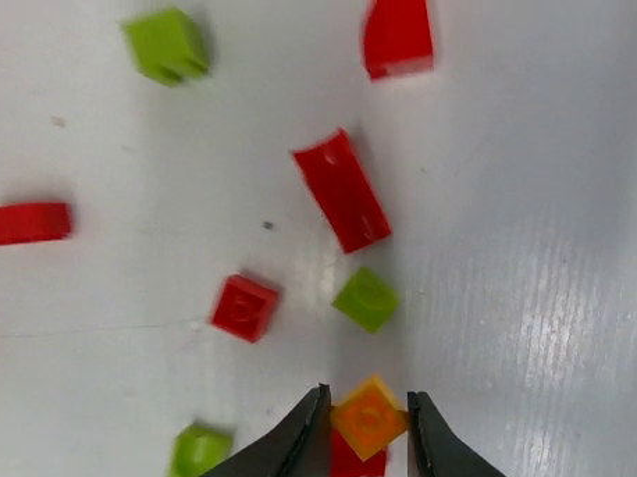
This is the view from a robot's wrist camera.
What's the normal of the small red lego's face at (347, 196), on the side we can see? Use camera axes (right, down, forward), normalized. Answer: x=-0.18, y=0.40, z=-0.90
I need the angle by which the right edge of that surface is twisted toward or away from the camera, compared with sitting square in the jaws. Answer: 3° toward
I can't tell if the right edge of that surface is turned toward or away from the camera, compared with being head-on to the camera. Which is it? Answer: Toward
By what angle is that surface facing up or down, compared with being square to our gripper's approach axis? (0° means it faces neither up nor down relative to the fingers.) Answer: 17° up
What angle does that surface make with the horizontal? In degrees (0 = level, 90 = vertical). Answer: 21°
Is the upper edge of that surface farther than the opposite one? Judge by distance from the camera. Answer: No
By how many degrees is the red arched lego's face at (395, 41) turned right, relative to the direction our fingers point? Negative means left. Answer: -6
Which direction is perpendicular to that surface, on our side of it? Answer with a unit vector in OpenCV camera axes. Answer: x=-0.22, y=0.05, z=-0.97
